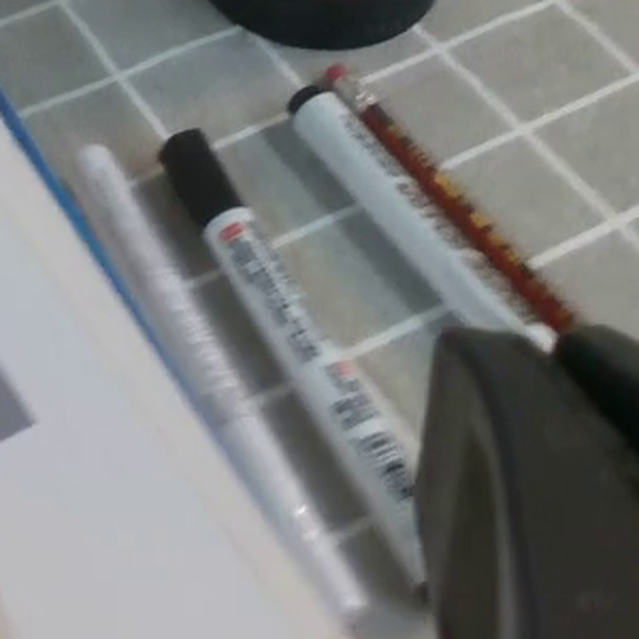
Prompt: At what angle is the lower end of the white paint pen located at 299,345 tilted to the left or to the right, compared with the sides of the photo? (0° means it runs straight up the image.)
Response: right by 32 degrees

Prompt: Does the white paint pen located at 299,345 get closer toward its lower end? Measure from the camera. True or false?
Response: true

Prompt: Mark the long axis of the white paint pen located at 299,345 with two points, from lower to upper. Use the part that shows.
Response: 441,574 and 172,137

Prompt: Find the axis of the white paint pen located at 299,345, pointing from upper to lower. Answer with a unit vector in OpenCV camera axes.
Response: [0.48, 0.79, -0.37]

